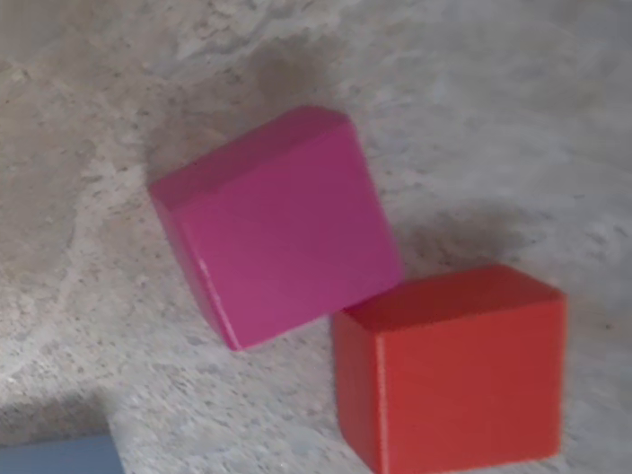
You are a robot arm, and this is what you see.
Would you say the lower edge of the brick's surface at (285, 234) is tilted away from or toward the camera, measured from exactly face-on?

away

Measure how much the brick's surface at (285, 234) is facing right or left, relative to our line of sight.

26° right

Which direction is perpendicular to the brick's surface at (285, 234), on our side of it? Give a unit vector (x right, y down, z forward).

(0.45, 0.31, -0.84)

